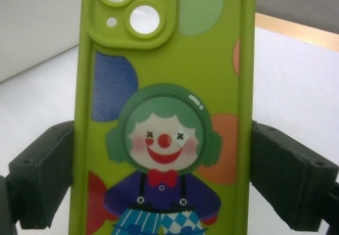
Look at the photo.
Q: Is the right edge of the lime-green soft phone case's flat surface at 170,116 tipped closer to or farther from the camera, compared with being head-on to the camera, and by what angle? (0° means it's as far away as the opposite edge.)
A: Farther from the camera by 8 degrees.
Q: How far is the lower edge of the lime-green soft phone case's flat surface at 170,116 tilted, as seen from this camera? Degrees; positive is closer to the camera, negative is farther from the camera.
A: 3
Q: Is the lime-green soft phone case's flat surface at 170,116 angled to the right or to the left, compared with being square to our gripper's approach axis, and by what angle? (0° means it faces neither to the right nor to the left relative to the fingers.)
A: To the left by 1 degree.
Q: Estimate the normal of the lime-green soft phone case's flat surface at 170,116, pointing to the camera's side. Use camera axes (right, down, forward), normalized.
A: (0.13, -0.05, -0.99)
